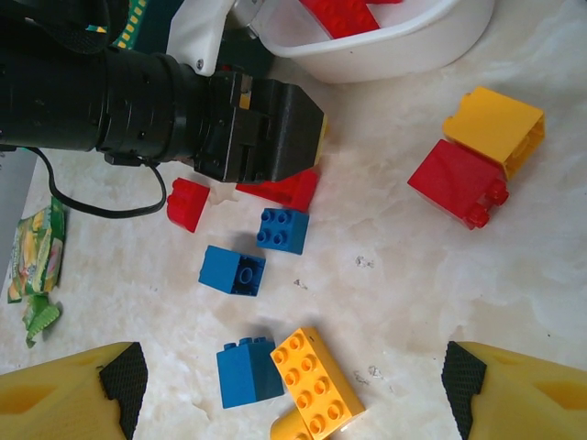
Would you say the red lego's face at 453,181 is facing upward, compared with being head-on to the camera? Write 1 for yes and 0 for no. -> 1
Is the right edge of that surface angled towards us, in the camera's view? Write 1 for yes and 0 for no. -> 1
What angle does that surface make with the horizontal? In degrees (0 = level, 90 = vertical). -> 2°
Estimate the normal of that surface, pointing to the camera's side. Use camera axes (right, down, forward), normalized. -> [-0.57, -0.19, -0.80]
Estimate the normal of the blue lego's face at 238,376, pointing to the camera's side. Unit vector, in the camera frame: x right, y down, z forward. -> [-0.56, -0.23, -0.79]
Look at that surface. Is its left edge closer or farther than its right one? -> Farther
